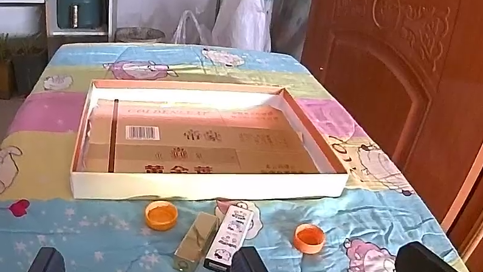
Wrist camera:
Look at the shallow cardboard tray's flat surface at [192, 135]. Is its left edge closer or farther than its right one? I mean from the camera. Closer
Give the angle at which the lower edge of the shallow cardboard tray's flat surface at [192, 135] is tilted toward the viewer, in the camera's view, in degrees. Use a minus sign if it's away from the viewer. 58
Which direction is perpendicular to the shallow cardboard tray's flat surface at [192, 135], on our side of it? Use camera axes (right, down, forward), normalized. x=0.19, y=-0.84, z=-0.50
